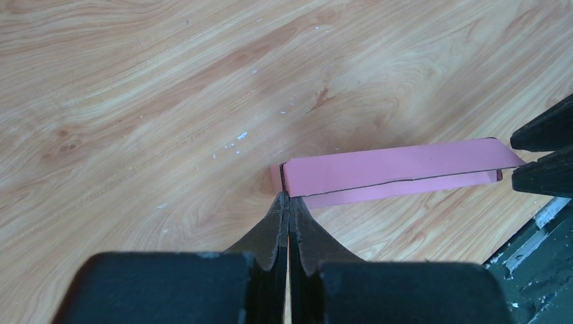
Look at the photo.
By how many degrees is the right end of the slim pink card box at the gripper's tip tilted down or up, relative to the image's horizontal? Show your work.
Ends: right x=522, y=154; left x=284, y=182
Result: Up by 7°
